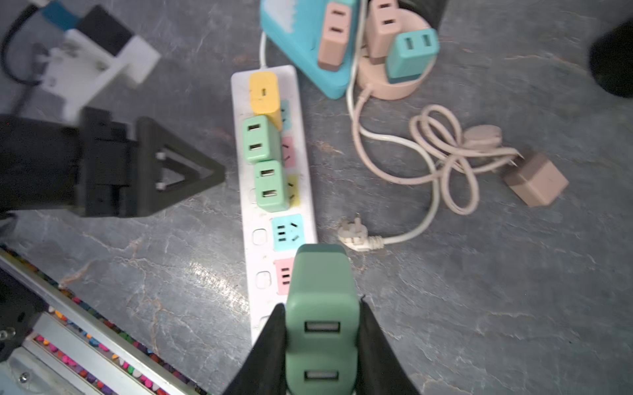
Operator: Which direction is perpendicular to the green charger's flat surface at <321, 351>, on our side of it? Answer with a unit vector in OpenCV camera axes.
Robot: [-0.02, 0.15, -0.99]
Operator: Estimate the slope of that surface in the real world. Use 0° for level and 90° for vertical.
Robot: 17 degrees
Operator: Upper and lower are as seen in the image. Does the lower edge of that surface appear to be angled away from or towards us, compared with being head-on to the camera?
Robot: Away from us
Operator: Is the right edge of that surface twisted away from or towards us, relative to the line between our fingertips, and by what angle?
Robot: Towards us by 1 degree
